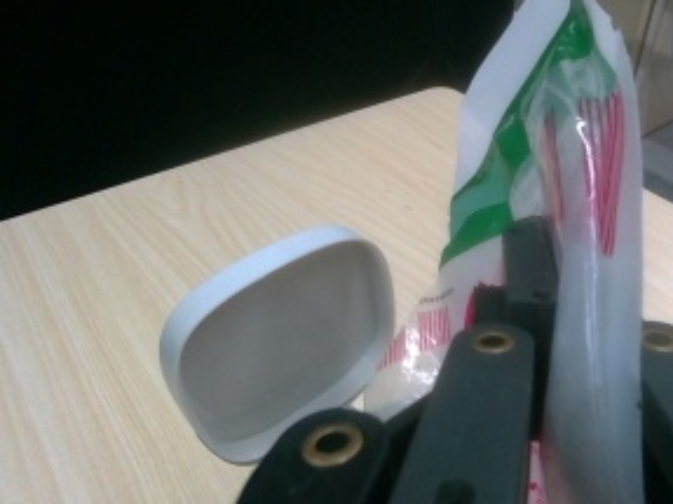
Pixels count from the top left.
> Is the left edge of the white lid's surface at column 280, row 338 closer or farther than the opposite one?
Closer.
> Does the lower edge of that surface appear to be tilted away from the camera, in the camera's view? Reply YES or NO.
YES
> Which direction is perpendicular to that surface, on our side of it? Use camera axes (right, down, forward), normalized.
(0.60, 0.50, -0.63)
